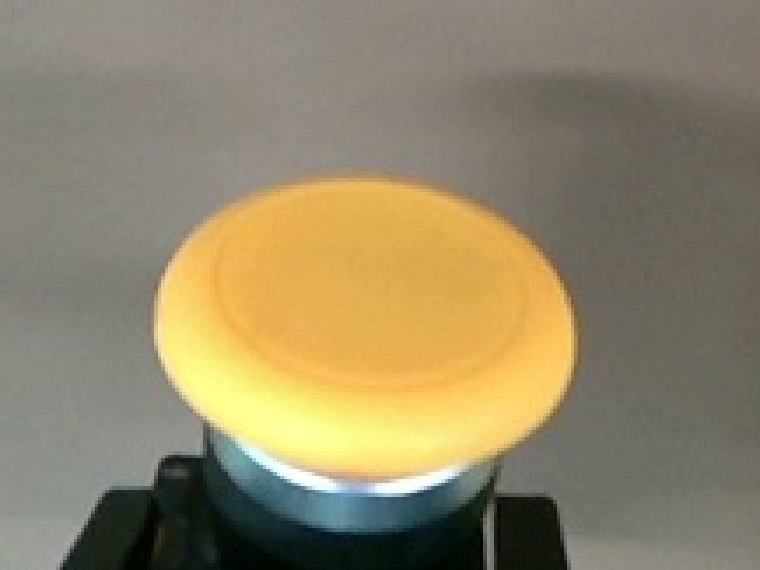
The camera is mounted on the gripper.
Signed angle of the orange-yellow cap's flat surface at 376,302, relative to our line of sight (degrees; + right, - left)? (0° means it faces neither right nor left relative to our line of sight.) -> 0
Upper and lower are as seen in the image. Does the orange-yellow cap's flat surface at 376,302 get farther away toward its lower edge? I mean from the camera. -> Nope
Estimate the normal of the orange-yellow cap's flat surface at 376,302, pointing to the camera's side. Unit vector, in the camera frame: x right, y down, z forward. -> x=0.00, y=-0.70, z=-0.71
